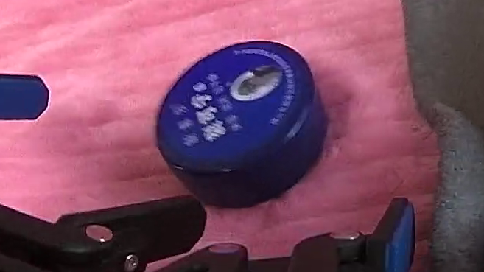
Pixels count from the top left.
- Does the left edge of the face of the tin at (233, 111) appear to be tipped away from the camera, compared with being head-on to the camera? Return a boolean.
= true
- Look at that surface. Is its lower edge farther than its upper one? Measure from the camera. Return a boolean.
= false
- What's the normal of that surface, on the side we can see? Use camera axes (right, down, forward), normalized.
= (-0.39, -0.57, -0.73)
